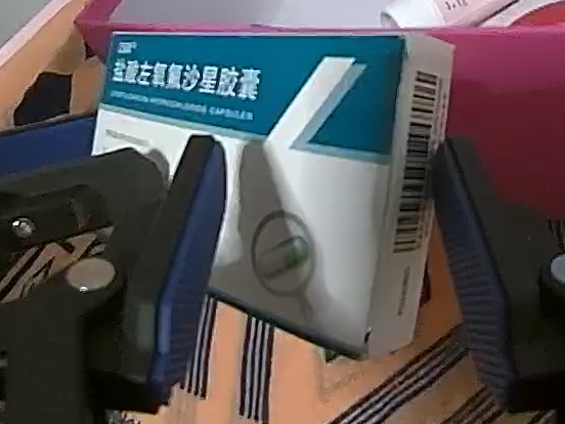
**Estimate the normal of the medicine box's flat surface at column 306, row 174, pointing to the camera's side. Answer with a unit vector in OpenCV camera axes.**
x=-0.67, y=-0.04, z=-0.74

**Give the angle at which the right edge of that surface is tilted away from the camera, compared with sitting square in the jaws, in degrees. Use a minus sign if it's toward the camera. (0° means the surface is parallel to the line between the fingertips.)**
-38

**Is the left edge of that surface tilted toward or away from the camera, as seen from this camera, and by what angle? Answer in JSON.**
{"direction": "away", "degrees": 40}

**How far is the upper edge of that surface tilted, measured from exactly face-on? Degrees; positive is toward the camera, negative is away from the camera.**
-6

